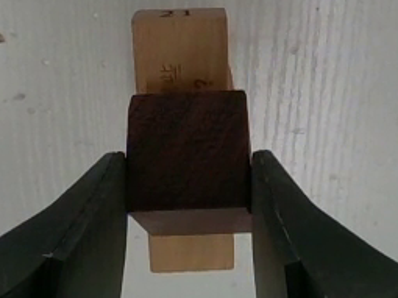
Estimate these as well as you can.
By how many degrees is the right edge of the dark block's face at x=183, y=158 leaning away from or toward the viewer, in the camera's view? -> 5° toward.
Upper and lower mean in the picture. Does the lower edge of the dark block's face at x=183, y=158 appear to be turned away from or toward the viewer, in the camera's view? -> Toward.
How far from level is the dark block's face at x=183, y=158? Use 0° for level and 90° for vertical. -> 35°.
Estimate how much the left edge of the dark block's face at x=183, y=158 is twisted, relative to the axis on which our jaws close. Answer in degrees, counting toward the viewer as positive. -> -2
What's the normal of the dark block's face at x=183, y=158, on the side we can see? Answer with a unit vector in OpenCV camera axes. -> (-0.06, -0.19, -0.98)
